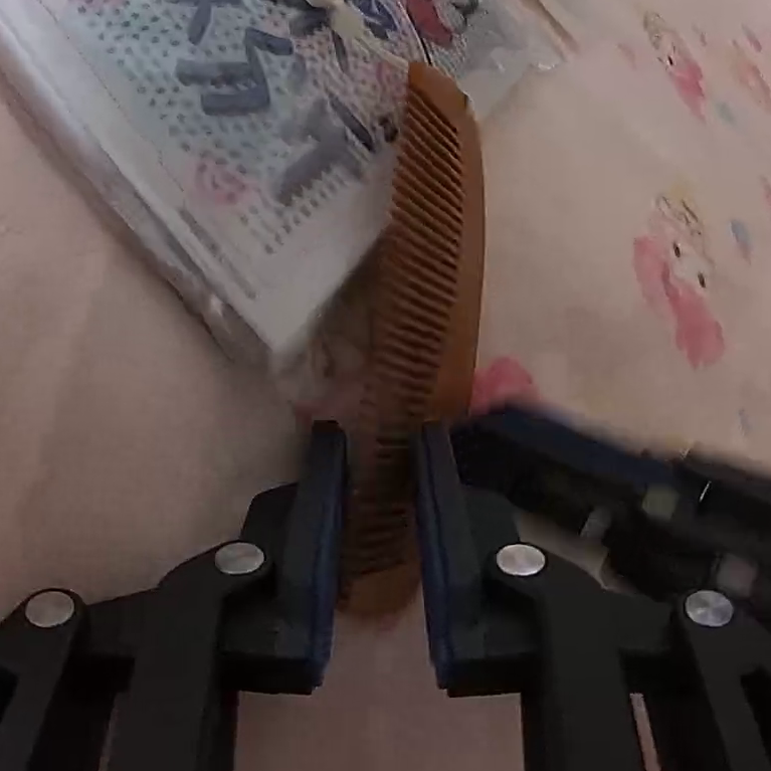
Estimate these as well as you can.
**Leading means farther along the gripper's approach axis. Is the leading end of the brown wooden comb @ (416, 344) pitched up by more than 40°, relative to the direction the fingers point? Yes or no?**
yes

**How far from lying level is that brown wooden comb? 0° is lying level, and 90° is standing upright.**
9°

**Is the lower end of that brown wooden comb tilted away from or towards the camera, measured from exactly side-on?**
towards

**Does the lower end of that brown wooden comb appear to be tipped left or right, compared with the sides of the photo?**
left

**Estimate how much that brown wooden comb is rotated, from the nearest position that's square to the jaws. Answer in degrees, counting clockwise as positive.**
12

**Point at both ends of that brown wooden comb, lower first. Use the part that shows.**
(367, 618) and (458, 67)

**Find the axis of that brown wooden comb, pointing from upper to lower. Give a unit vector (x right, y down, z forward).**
[-0.17, 0.97, -0.17]

